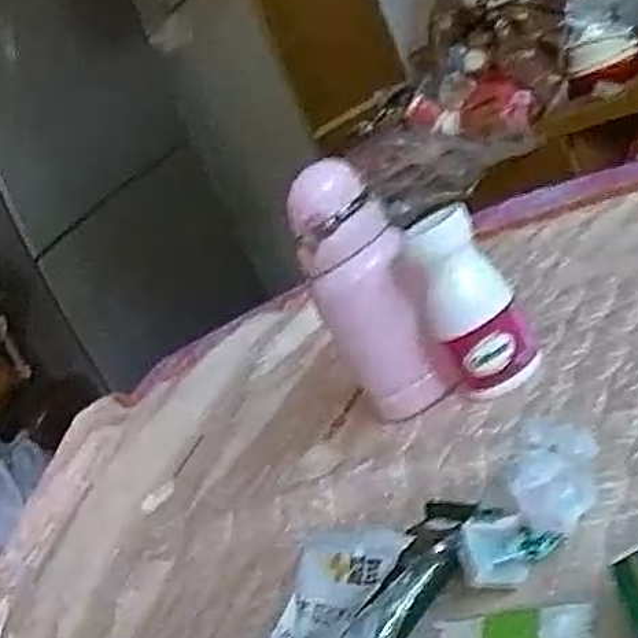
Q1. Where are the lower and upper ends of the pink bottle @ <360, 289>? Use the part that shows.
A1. <415, 414> and <313, 163>

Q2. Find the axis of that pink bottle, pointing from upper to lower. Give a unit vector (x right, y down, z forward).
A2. x=0.46, y=0.87, z=0.17

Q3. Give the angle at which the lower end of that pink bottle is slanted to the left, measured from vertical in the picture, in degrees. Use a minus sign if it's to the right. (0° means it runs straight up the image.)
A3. -22

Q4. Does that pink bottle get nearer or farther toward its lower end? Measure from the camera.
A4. farther

